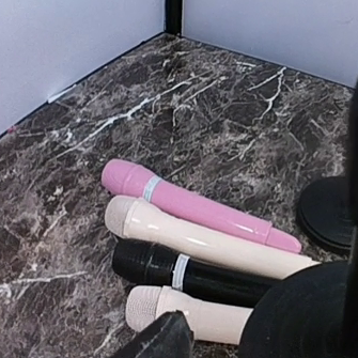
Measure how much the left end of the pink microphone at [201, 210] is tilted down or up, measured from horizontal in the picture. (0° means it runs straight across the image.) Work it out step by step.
Ends: left [104, 166]; right [301, 247]
Result: up by 22 degrees
